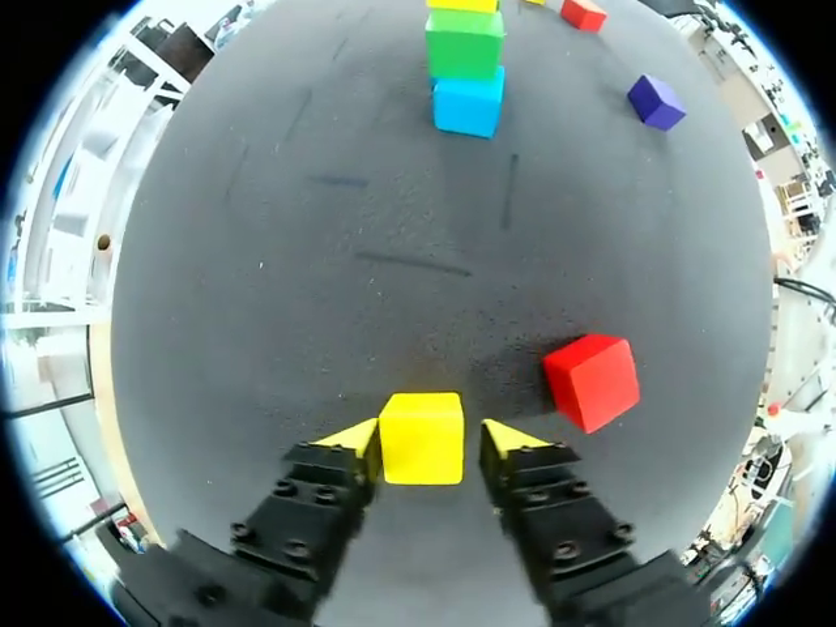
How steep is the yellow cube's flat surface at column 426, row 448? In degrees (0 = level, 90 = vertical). 1 deg.
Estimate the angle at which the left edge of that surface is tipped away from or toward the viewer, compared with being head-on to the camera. 3 deg away.
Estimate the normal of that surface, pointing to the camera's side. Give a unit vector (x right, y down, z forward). (-0.08, 0.00, -1.00)
